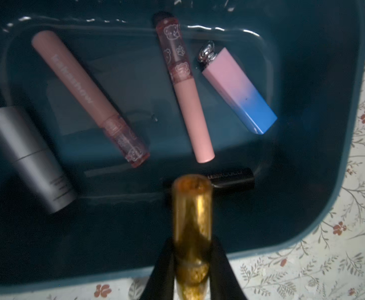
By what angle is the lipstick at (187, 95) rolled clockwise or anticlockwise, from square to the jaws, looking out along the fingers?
17 deg anticlockwise.
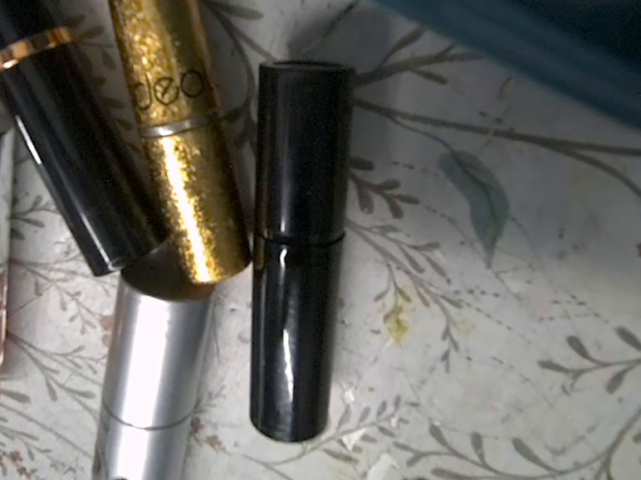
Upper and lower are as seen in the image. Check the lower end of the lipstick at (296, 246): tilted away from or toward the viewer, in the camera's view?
Away from the viewer.
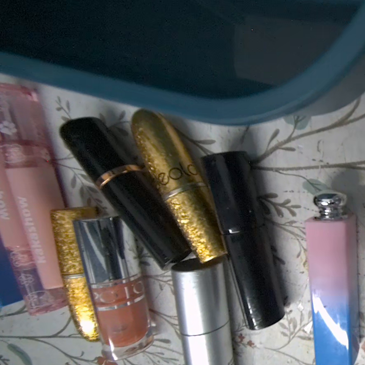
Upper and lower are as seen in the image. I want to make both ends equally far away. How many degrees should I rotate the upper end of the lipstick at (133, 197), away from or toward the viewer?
Turn it 25 deg toward the viewer.
